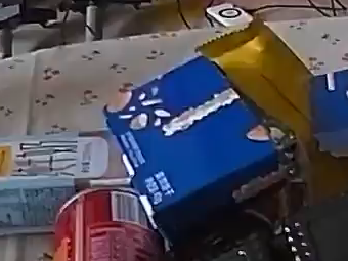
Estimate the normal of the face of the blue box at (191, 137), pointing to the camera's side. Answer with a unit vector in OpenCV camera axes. (-0.36, -0.71, -0.60)
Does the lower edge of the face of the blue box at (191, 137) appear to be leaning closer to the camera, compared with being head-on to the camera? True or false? true
